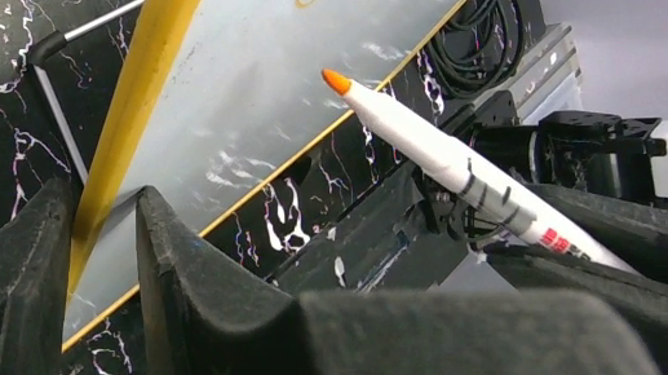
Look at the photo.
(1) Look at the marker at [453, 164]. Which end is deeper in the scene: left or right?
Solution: Right.
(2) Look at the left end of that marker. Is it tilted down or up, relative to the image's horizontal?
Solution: Up.
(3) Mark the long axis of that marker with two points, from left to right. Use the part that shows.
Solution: [321, 73] and [626, 282]
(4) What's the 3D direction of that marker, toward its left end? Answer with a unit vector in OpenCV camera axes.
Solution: x=-0.69, y=-0.45, z=-0.56
